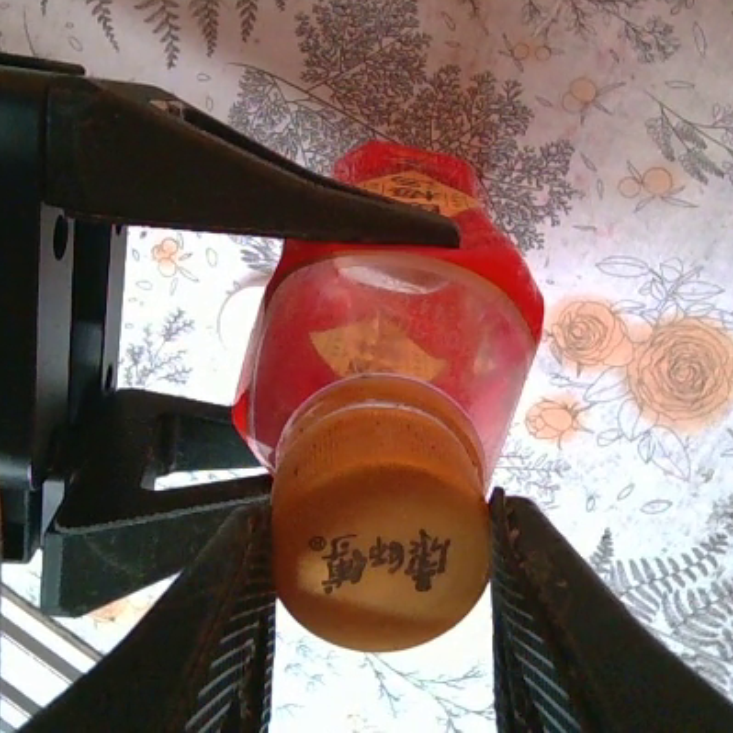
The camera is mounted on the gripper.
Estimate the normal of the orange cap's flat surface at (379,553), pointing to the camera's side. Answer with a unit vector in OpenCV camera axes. [0.01, 0.28, -0.96]
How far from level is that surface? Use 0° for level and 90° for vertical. 14°.
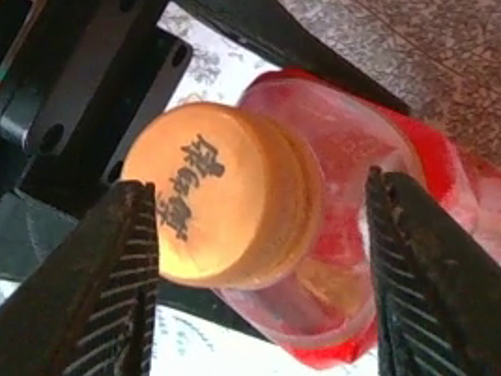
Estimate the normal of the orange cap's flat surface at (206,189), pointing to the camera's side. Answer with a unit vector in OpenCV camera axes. [-0.36, 0.02, -0.93]
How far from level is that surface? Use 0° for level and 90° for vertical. 4°.
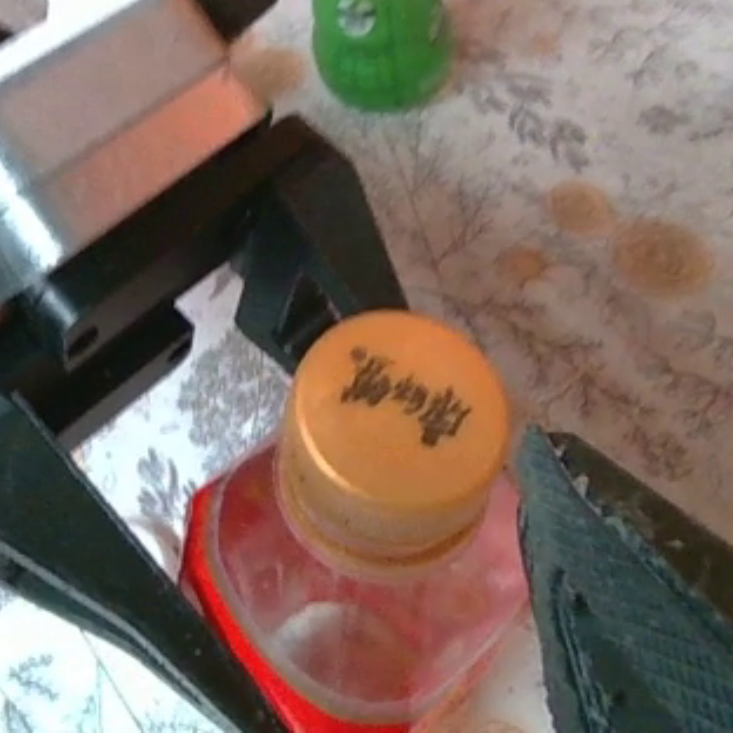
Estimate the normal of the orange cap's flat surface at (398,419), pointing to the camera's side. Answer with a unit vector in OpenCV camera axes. [0.06, -0.39, -0.92]
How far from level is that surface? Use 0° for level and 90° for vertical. 10°.
